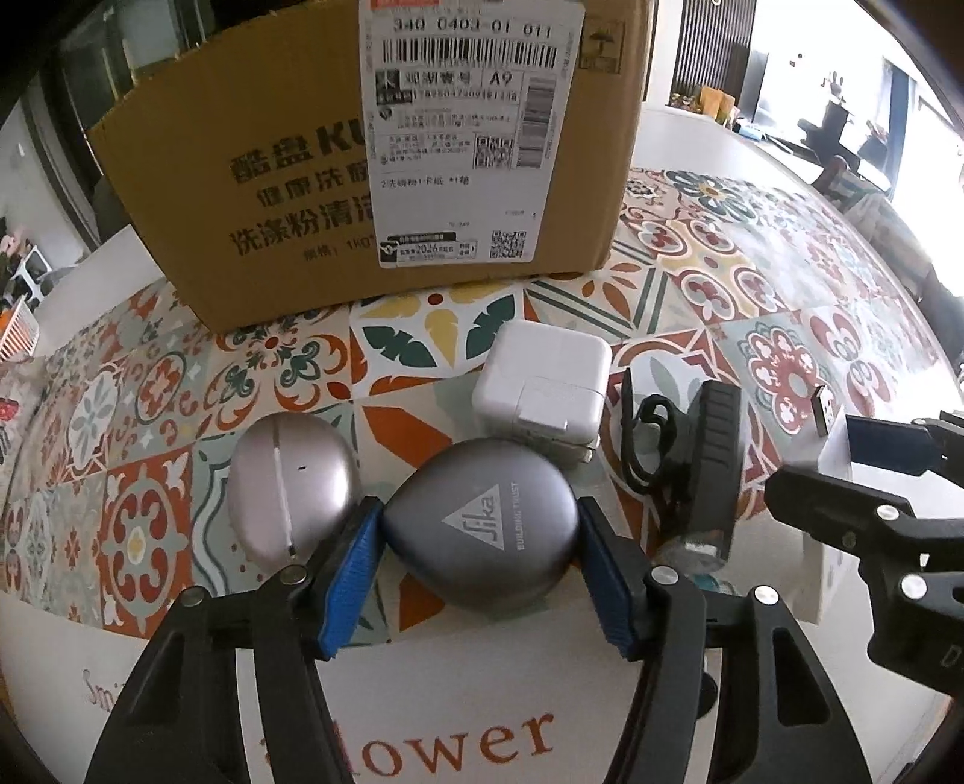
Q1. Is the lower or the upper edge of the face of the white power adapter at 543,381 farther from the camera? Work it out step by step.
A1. Normal (right, down, forward): (-0.07, -0.52, -0.85)
Result: the upper edge

